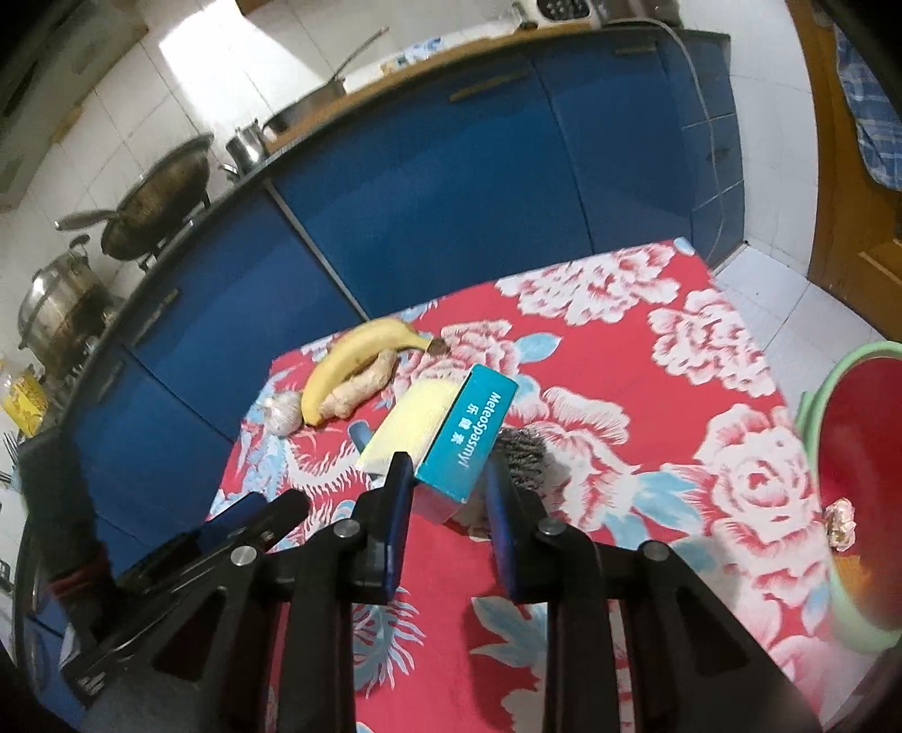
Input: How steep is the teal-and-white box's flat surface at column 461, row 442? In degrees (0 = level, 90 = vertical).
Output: 29°
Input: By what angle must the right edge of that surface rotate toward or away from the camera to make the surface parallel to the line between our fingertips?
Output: turn it away from the camera by 1°
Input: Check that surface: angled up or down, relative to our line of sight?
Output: up
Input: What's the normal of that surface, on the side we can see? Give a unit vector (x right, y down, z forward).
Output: [-0.01, -0.47, -0.88]
